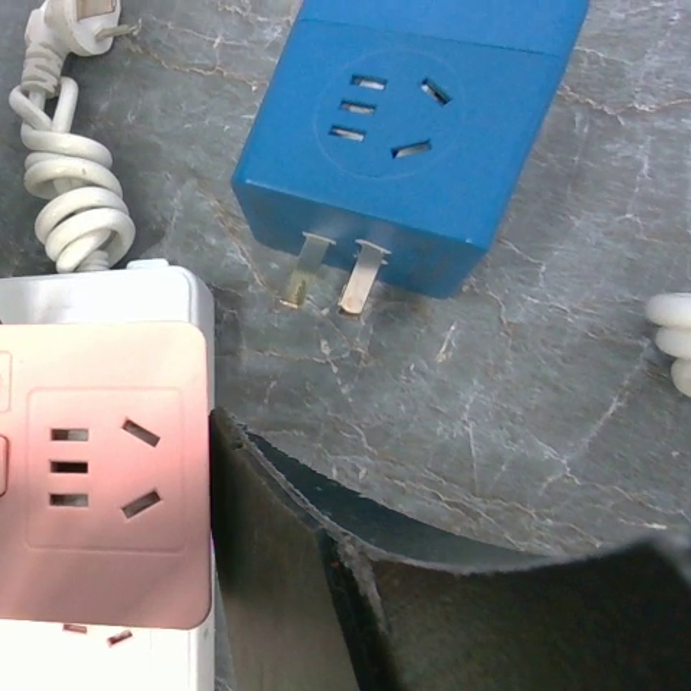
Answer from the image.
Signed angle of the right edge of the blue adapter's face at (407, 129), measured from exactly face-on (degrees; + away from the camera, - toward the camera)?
5
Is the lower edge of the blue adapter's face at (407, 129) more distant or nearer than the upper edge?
Nearer.
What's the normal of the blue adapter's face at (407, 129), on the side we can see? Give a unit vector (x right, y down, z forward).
(0.02, -0.11, -0.99)
